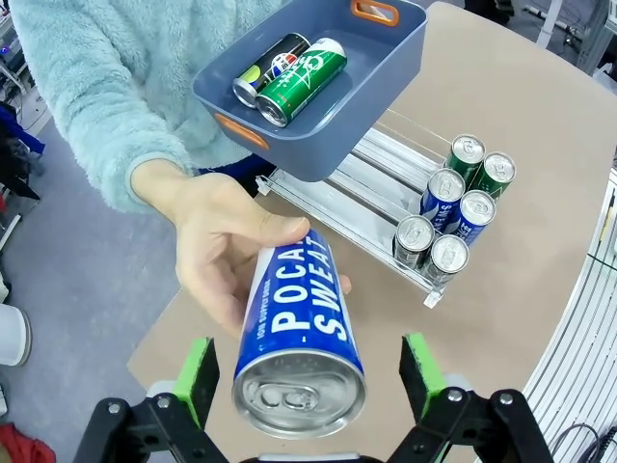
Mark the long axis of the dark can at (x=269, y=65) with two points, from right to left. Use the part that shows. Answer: (x=303, y=36) and (x=236, y=96)
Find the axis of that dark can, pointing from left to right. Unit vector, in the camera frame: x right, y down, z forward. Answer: (0.61, -0.77, 0.20)
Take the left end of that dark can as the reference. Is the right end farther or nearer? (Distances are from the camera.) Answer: Farther.
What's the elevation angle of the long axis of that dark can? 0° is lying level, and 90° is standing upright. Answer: 2 deg.
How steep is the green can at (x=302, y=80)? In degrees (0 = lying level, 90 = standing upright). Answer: 1 deg.
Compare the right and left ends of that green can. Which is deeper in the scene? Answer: The right end.
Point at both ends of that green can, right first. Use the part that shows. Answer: (x=340, y=44) and (x=265, y=118)
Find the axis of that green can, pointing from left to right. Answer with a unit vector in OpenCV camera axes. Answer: (0.61, -0.77, 0.18)
